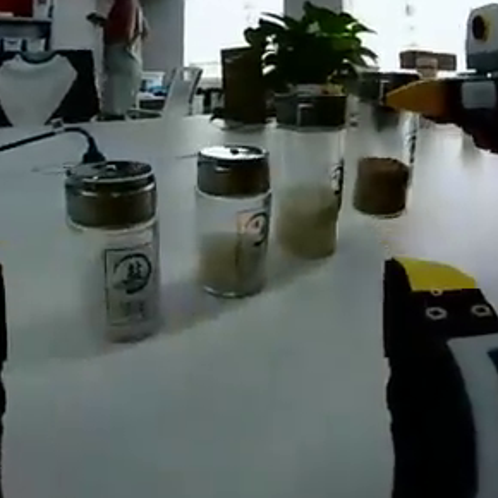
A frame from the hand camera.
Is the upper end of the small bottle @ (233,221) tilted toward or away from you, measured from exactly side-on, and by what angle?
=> 19° toward
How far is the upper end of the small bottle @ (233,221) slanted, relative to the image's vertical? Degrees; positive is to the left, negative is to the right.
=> -2
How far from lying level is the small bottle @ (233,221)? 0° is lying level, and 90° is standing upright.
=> 87°
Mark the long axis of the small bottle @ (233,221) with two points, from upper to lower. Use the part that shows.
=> (235,146) and (231,296)
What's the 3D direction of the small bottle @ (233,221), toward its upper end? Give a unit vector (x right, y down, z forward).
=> x=0.03, y=-0.92, z=-0.38
